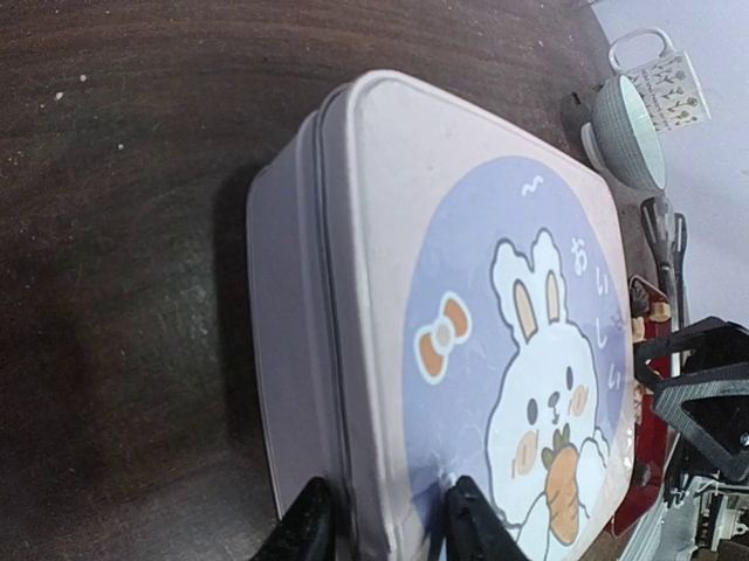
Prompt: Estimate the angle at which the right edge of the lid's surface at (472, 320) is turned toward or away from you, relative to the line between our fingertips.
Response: 40 degrees away

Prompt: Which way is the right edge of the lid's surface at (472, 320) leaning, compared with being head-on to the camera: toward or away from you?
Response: away

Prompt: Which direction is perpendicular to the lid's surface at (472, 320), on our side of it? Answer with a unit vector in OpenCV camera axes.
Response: x=0.61, y=-0.13, z=-0.78

